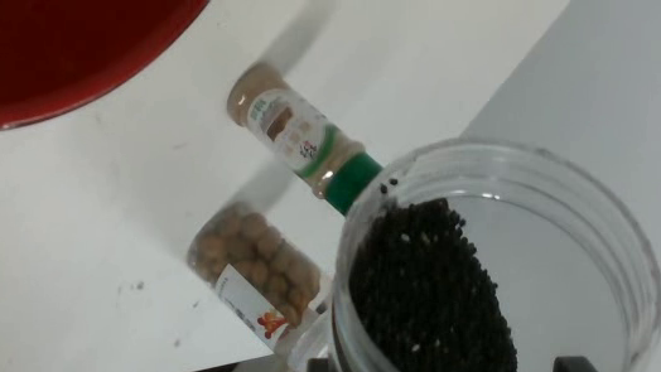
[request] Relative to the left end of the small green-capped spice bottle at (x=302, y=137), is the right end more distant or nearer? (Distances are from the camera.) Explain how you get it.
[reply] Ends: right (x=363, y=192); left (x=237, y=80)
Axis, left to right (right, down, forward): [0.71, 0.62, -0.33]
Result: nearer
